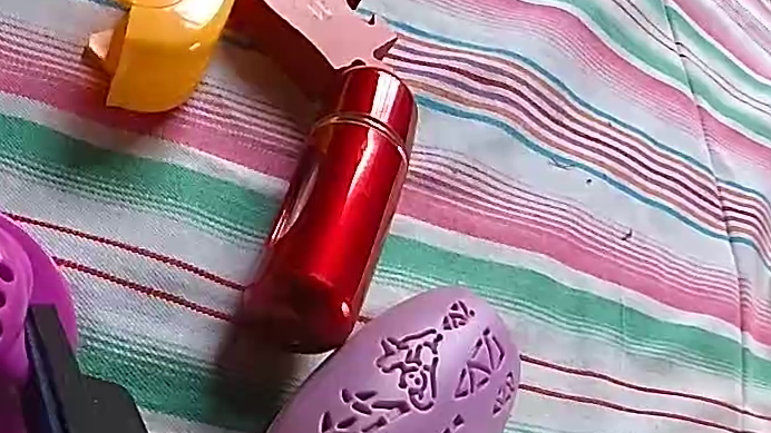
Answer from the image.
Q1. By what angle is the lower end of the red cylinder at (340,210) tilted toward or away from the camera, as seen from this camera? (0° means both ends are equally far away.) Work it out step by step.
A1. Ends: lower (282,346); upper (386,70)
Axis, upper to lower (right, down, forward): (-0.26, 0.77, -0.59)
Result: 37 degrees toward

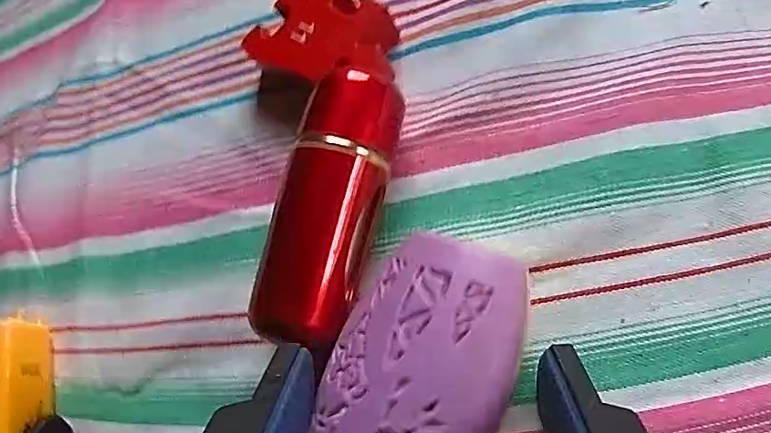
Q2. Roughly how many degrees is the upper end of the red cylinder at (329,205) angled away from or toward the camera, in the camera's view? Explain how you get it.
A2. Ends: upper (367,67); lower (294,345)
Axis, lower to upper (right, down, forward): (0.23, -0.95, 0.21)
Result: 12 degrees away

